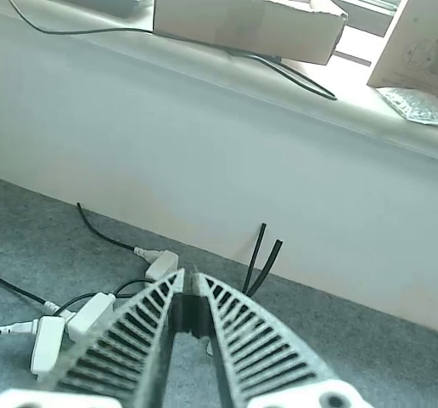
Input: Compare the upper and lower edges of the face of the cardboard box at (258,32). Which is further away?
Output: the lower edge
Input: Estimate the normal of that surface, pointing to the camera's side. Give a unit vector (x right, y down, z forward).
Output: x=0.04, y=0.56, z=-0.83
